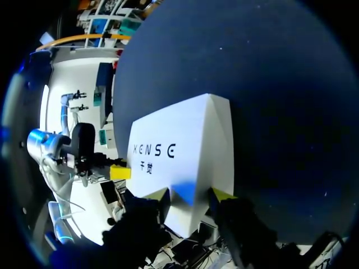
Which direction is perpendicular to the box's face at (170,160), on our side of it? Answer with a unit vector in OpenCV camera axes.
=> [-0.73, -0.16, -0.67]
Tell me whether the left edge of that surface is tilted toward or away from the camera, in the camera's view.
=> away
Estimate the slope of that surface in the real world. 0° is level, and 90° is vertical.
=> 15°
